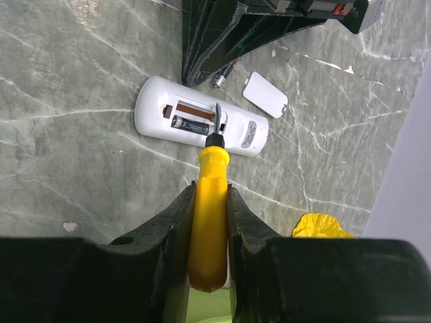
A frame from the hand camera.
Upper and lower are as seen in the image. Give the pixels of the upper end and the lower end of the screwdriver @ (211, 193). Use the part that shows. (217, 103) and (205, 292)
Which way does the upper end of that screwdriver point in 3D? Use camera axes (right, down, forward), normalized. [0.04, -0.68, 0.73]
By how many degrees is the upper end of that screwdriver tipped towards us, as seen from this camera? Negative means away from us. -46
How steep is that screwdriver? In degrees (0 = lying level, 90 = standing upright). 48 deg
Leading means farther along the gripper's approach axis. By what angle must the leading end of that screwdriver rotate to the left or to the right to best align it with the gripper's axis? Turn it 1 deg left
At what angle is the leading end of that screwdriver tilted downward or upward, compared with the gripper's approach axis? 7 deg down
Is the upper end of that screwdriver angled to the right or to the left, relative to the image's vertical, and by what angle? 3 deg right
